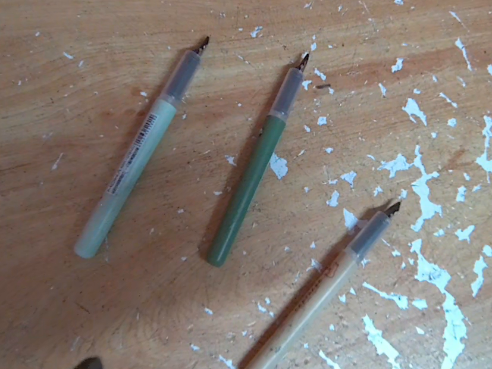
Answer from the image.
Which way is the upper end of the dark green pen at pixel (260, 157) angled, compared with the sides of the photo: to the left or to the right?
To the right
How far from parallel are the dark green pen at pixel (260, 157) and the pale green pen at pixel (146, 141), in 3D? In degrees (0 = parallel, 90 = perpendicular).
2°
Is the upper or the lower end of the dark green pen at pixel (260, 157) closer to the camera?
The lower end
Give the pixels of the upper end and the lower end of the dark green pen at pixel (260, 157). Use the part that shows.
(305, 52) and (214, 265)
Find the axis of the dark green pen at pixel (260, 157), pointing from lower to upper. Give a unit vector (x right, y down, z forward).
(0.41, -0.90, 0.17)
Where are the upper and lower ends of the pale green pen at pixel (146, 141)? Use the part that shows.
(206, 35) and (80, 256)
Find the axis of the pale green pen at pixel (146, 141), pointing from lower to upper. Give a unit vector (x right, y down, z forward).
(0.43, -0.88, 0.19)
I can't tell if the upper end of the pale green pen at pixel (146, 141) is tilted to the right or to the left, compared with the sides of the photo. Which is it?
To the right
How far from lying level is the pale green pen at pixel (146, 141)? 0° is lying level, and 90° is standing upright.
1°
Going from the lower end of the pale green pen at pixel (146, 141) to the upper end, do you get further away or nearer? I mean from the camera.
Further away
